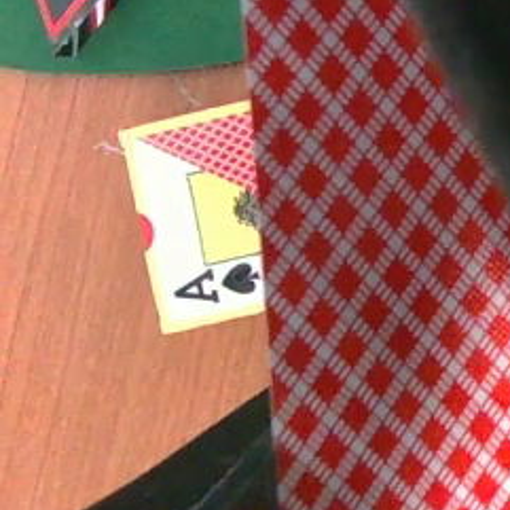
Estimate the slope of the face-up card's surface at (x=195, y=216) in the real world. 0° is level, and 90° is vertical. 1°.
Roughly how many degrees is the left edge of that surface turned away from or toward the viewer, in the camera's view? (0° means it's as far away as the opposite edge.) Away by 33°.
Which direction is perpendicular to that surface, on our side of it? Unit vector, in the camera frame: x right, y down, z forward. x=-0.49, y=0.15, z=-0.86
